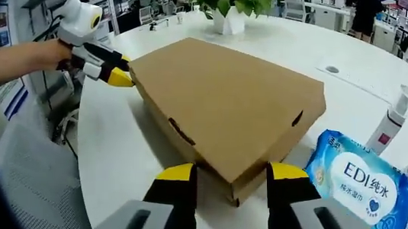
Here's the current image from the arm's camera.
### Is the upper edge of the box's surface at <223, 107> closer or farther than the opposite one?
farther

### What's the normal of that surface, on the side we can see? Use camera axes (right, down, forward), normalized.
(-0.19, -0.72, -0.67)

